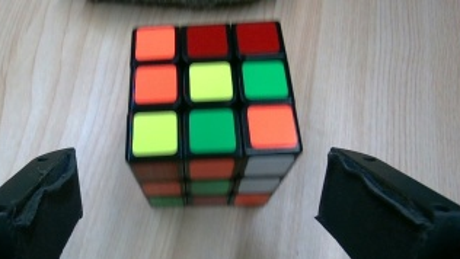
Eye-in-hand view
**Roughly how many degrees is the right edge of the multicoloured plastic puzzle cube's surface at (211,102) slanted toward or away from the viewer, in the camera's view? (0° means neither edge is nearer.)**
1° away

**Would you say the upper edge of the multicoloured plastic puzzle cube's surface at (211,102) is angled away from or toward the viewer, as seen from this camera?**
Away

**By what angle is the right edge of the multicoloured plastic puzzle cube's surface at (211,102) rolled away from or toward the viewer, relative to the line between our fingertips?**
4° toward

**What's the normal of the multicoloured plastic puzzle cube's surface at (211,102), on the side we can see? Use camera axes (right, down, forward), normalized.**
(0.07, -0.49, -0.87)

